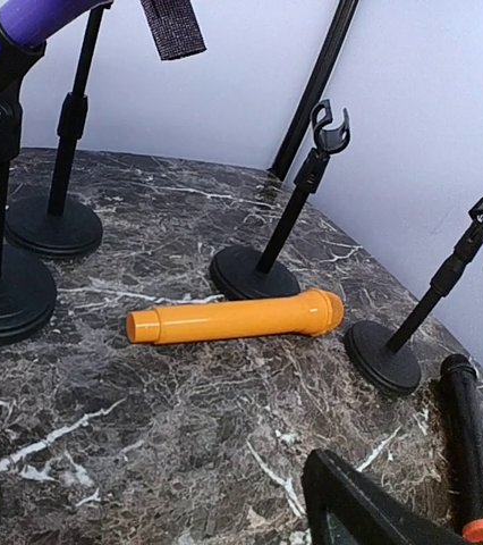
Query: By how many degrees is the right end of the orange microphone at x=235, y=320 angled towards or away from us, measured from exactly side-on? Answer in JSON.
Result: {"direction": "away", "degrees": 36}
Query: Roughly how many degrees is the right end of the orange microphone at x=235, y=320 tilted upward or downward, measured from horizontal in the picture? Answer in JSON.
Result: {"direction": "up", "degrees": 5}
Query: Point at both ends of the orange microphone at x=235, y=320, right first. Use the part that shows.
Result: x=344, y=310 and x=127, y=328
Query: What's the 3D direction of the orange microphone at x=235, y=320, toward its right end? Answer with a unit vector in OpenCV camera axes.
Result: [0.82, -0.01, 0.57]
